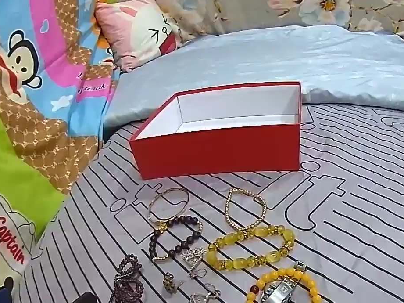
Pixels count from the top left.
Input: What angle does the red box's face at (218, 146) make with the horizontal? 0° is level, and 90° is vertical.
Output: 89°.
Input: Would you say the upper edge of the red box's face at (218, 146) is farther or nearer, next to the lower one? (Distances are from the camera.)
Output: Nearer.
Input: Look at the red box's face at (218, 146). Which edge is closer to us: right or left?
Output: The right edge.
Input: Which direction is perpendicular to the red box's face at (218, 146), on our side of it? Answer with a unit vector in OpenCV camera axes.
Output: [-0.25, 0.52, -0.82]
